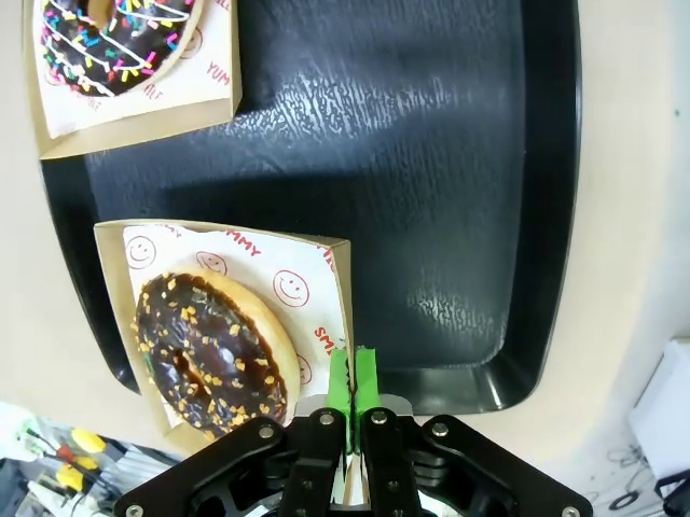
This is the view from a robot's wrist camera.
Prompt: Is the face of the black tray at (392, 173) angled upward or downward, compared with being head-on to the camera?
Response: down

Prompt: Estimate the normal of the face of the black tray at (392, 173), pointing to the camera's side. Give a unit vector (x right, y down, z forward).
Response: (-0.10, 0.42, -0.90)

